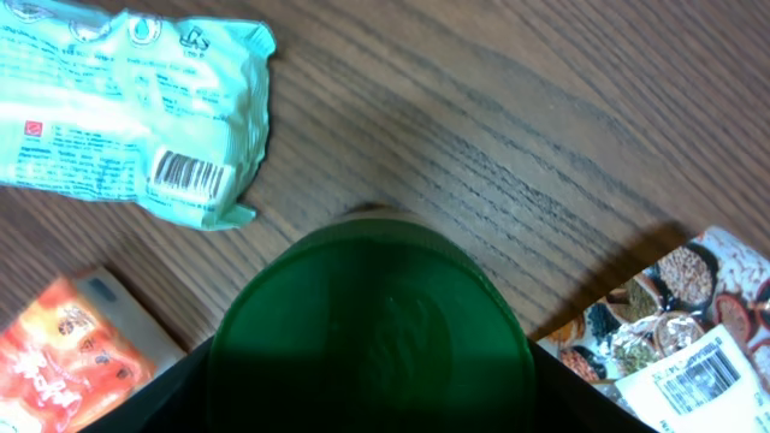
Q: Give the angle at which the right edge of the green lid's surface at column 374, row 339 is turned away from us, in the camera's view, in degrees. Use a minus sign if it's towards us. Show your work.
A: Normal (right, down, forward): x=0.02, y=0.03, z=-1.00
Result: 0
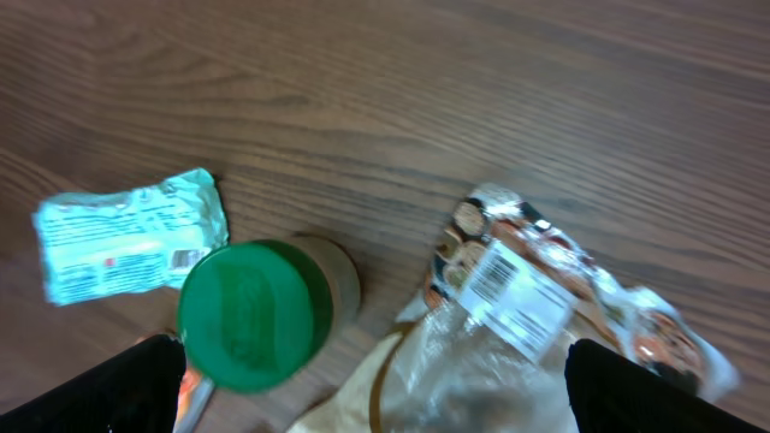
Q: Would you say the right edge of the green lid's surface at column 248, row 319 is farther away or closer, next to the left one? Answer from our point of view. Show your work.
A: Normal (right, down, forward): x=-0.16, y=-0.01, z=-0.99
Result: Closer.
